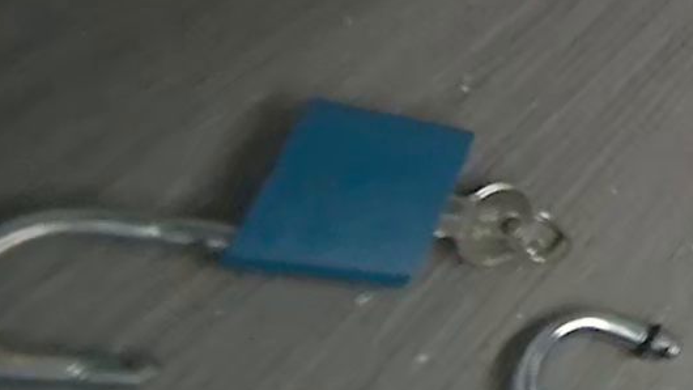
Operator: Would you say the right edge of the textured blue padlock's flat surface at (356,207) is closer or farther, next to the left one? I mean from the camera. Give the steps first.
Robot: Normal (right, down, forward): [0.15, -0.26, -0.95]
Result: Farther.
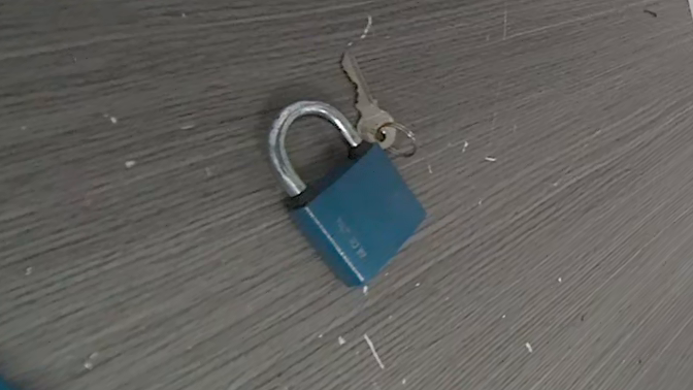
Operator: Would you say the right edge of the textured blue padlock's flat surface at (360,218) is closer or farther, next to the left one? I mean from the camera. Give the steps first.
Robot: Normal (right, down, forward): [0.55, -0.12, -0.83]
Result: Farther.
